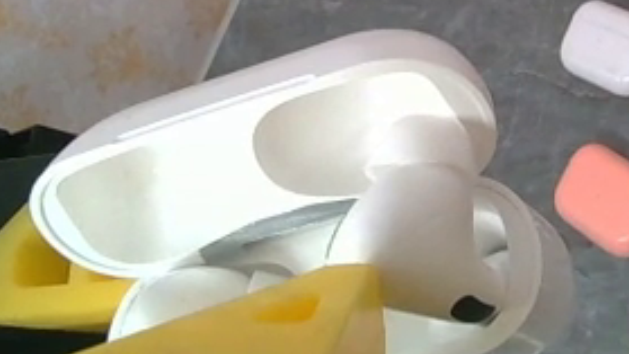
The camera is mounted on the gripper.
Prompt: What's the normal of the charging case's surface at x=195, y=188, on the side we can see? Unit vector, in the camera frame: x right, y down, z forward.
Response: [-0.20, 0.60, -0.77]

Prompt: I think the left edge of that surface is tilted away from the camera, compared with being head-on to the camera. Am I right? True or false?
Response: True.

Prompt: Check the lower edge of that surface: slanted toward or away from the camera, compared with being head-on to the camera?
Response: Away.

